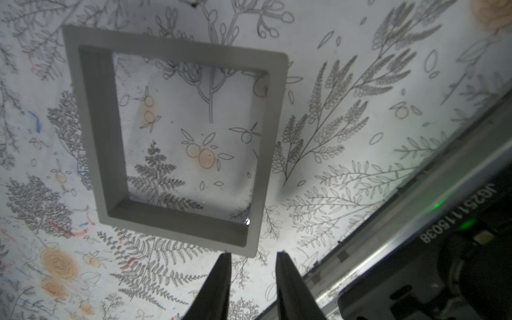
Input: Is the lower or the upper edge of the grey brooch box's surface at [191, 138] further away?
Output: the lower edge
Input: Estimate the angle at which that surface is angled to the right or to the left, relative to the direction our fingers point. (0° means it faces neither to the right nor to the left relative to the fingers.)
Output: to the left by 7 degrees
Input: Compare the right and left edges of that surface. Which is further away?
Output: the left edge
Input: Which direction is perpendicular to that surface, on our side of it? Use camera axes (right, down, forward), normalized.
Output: (-0.11, 0.33, -0.94)
